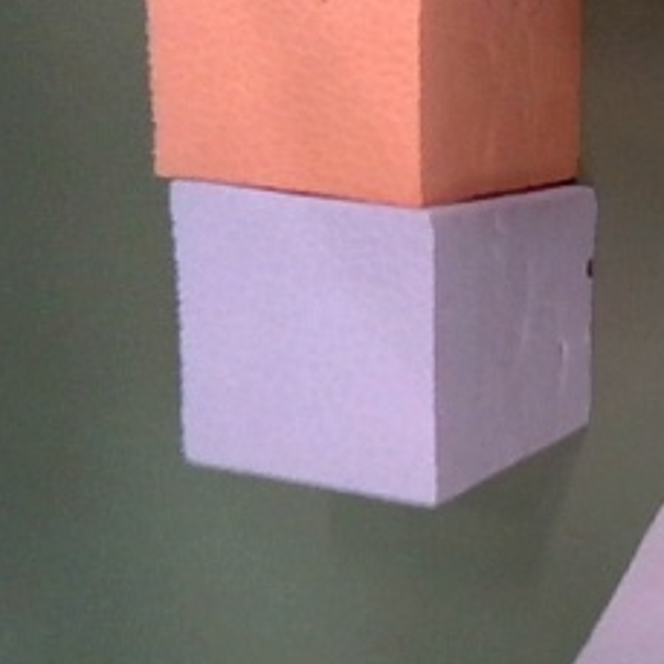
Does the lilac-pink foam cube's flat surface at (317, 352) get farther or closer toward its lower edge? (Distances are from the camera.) farther
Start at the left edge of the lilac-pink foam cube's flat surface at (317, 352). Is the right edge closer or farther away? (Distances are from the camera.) closer
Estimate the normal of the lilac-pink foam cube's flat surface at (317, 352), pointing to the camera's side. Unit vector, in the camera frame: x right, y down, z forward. x=-0.60, y=0.21, z=-0.77
